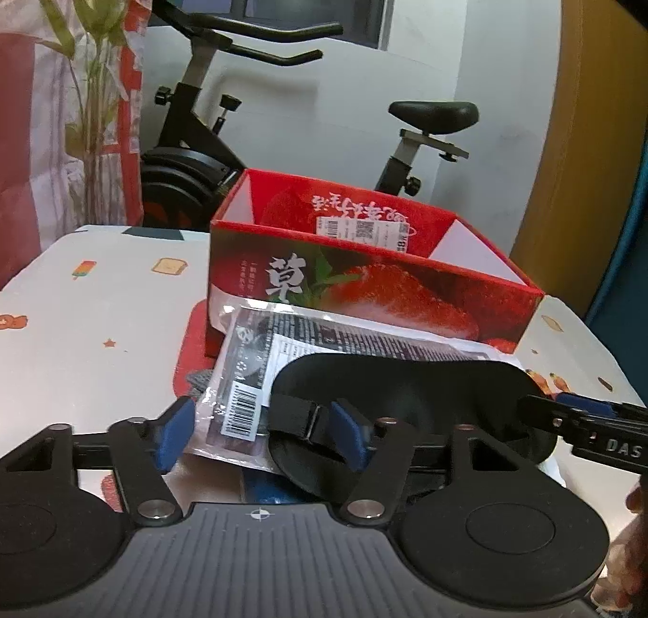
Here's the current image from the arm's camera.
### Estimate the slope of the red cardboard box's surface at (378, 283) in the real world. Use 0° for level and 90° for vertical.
88 degrees

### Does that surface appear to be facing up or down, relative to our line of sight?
down

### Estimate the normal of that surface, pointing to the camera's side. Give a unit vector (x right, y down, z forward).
(0.07, 0.50, -0.86)

